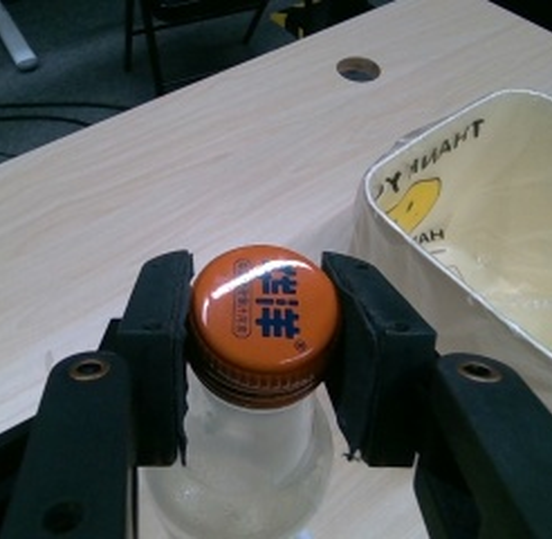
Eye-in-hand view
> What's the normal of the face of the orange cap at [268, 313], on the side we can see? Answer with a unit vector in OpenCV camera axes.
[0.09, -0.61, -0.78]
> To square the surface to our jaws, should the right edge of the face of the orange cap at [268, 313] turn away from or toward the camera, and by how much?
0°.
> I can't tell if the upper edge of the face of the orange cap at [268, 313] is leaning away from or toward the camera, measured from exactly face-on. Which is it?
Away.
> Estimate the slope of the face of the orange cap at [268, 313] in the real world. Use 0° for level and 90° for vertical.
4°.
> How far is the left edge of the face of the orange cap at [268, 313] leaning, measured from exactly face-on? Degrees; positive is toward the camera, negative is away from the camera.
6
